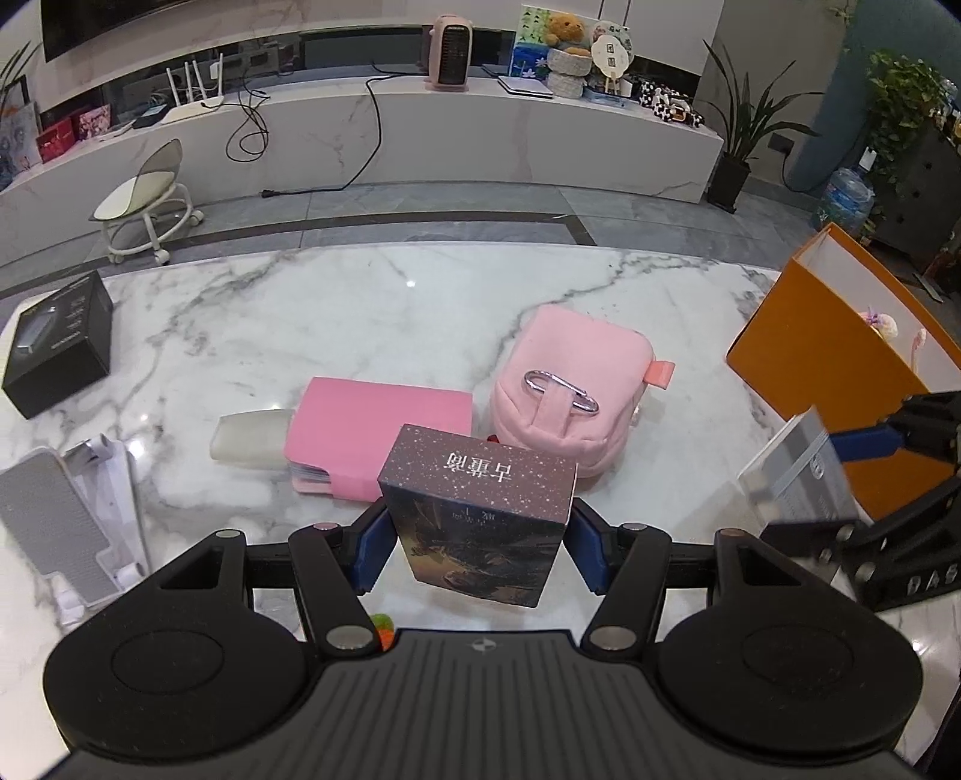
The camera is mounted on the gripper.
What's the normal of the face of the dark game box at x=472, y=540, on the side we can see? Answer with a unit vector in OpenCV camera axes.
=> (-0.23, 0.66, -0.71)
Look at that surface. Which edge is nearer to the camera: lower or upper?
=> The upper edge.
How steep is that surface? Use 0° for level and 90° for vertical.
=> 83°.
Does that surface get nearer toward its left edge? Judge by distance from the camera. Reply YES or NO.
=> NO
